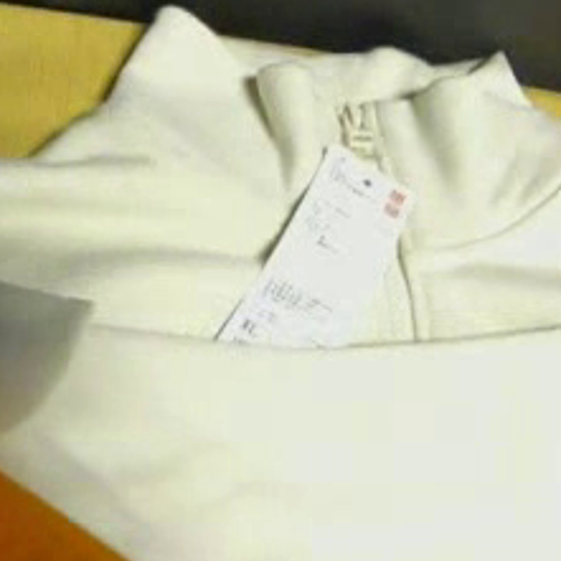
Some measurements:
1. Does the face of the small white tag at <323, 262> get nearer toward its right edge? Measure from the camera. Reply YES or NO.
NO
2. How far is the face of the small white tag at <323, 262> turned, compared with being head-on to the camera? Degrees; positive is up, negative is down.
28
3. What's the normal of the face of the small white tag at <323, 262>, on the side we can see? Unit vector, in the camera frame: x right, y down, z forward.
(0.35, -0.40, -0.84)
